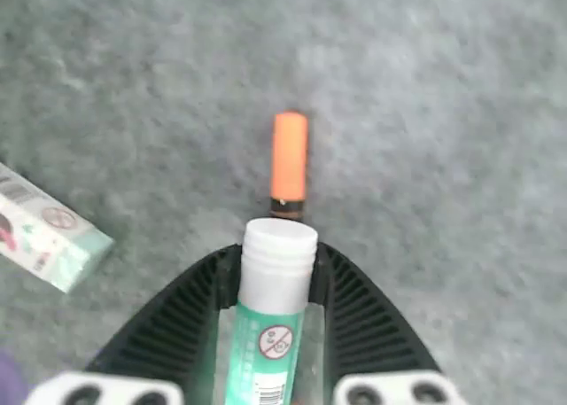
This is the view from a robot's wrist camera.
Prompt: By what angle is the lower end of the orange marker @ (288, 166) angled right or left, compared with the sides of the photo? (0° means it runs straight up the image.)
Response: left by 3°

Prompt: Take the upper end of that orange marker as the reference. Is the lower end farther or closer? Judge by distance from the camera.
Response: farther

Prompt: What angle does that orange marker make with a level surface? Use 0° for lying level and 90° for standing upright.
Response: 3°

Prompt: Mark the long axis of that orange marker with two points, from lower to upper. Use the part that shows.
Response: (286, 219) and (291, 111)

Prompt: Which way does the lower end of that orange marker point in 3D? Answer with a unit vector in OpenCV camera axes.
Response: (-0.05, 0.97, 0.24)

